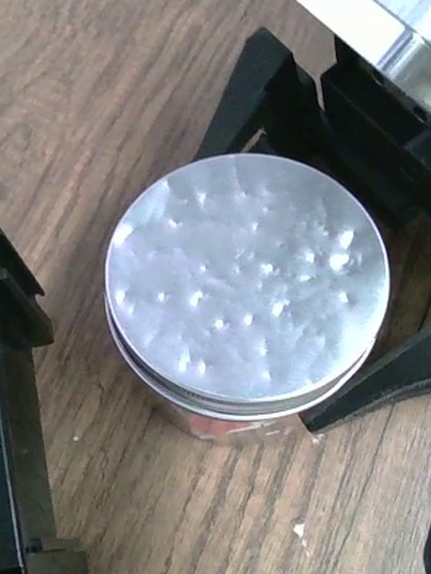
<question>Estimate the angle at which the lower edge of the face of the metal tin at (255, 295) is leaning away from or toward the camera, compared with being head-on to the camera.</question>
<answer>toward by 24°</answer>
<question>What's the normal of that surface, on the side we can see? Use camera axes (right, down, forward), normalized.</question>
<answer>[0.01, -0.41, -0.91]</answer>
